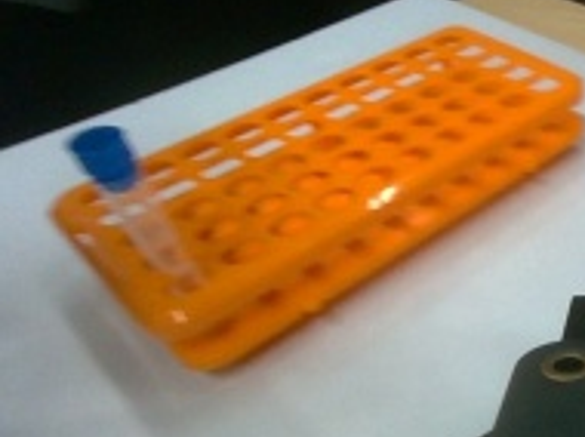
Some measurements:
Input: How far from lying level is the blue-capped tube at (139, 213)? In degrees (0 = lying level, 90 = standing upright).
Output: 81 degrees
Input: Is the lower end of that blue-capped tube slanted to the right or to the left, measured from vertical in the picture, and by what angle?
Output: to the right by 32 degrees
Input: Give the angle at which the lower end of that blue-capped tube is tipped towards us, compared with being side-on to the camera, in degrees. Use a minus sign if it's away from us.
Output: -40
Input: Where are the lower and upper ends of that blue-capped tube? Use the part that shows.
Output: (188, 290) and (86, 130)
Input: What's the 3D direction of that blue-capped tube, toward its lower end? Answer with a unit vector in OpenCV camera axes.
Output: (0.24, 0.68, 0.69)
